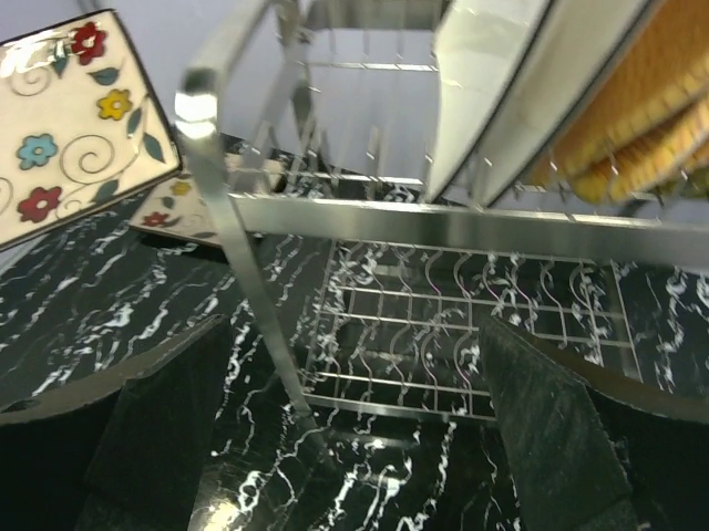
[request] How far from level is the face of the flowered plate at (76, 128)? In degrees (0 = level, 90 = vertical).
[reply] 25 degrees
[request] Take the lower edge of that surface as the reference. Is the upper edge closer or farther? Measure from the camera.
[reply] Farther
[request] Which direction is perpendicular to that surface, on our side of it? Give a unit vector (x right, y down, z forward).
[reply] [0.01, -0.20, -0.98]
